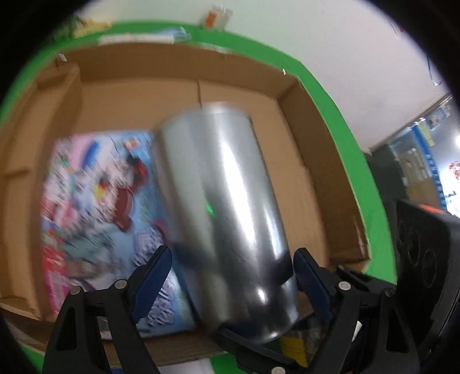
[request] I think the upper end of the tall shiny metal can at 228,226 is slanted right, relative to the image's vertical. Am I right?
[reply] no
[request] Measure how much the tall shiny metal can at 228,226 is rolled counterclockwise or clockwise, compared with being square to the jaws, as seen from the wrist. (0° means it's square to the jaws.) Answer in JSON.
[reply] {"direction": "counterclockwise", "degrees": 17}
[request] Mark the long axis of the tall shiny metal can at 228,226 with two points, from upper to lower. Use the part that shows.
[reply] 197,107 and 262,343
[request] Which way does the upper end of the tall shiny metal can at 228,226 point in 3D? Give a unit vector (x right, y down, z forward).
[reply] x=-0.26, y=-0.95, z=0.17
